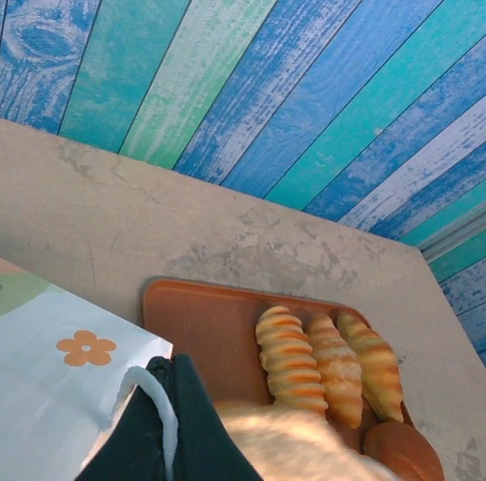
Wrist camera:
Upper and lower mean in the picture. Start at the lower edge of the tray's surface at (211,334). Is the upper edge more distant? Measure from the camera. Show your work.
Normal (right, down, forward): (0.56, -0.56, -0.61)
Result: yes
